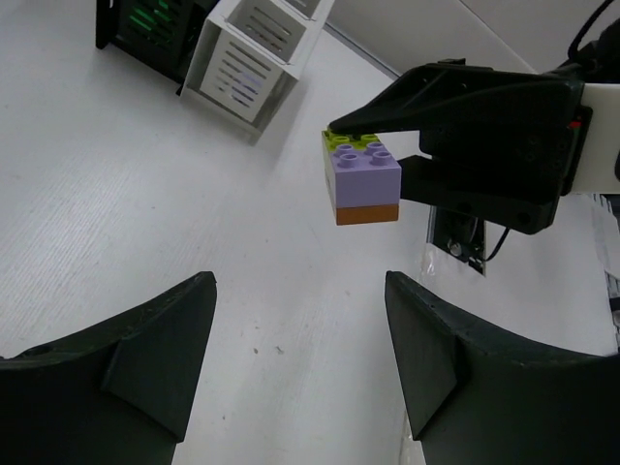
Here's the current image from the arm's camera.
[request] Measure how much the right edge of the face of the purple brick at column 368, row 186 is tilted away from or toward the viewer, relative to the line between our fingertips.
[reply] Away by 2°
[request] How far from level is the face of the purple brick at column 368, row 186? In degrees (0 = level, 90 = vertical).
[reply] 57°
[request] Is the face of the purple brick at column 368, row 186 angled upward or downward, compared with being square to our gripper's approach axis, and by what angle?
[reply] Up by 22°
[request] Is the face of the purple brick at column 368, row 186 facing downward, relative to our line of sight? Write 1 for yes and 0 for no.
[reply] 1
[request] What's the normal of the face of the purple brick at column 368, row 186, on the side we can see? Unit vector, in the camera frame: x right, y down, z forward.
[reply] [0.03, 0.47, -0.88]
